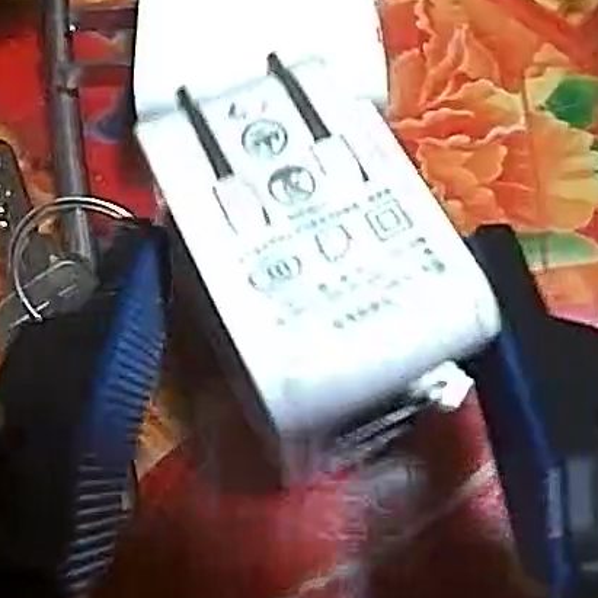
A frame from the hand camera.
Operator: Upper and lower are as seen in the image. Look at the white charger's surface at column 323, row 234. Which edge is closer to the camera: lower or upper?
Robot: the lower edge
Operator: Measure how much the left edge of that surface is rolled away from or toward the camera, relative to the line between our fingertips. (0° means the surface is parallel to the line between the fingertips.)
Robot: away from the camera by 5 degrees
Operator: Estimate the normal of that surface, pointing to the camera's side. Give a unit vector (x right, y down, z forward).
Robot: (-0.08, -0.44, -0.89)
